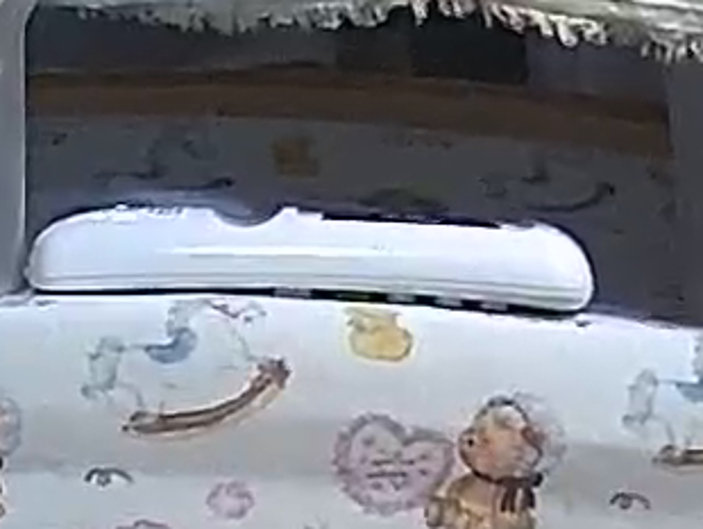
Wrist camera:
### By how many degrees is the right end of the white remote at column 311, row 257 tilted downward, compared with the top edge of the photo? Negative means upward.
3

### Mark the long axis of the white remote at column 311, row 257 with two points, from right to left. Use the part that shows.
column 595, row 284 and column 25, row 250

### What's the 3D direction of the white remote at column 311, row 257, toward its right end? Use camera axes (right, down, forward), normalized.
(1.00, 0.04, 0.01)

